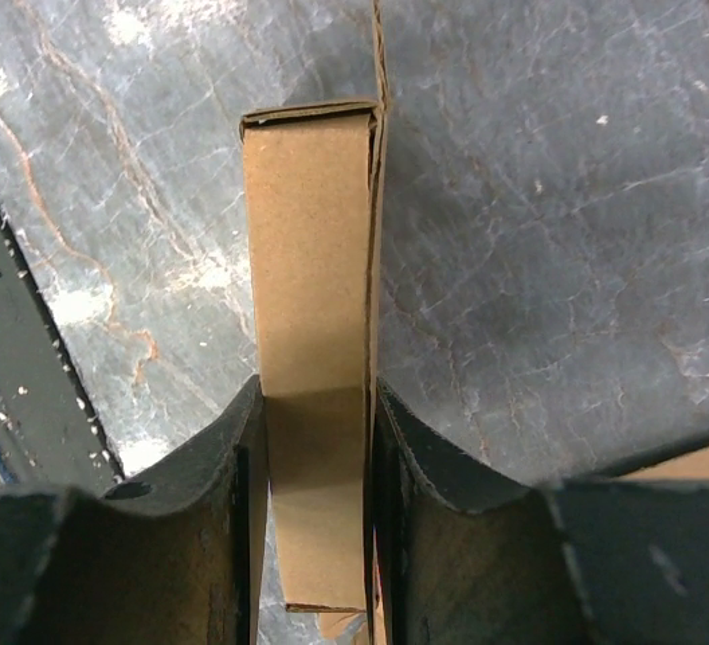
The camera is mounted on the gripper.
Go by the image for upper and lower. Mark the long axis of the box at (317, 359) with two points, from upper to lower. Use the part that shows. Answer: (314, 100) and (320, 634)
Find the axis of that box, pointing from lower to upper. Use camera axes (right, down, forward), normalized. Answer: [0.02, -0.91, -0.41]
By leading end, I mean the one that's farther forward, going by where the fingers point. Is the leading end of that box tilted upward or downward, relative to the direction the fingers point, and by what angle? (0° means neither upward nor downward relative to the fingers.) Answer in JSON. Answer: {"direction": "up", "degrees": 64}
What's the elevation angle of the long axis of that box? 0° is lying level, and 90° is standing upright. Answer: 1 degree.
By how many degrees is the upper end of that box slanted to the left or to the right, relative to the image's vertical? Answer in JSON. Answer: {"direction": "left", "degrees": 1}
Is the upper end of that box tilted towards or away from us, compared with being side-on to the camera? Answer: Towards.
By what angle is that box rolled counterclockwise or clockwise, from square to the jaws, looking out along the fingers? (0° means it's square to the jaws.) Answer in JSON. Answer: {"direction": "none", "degrees": 0}
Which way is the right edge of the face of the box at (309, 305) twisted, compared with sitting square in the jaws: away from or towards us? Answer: Towards.
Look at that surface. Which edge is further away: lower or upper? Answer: Lower.
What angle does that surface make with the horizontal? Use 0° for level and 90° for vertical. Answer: 2 degrees.
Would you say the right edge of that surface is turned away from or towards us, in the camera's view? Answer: Towards.
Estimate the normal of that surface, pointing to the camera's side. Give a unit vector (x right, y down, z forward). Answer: [-0.09, 0.41, -0.91]
